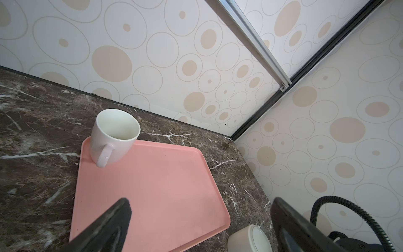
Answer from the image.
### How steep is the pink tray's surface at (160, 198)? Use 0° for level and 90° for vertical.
1 degree

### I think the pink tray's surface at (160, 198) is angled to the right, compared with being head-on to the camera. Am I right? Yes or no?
Yes

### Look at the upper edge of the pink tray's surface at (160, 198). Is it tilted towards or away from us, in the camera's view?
Away

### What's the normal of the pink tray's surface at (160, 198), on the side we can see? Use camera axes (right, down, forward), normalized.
[0.61, -0.67, -0.43]

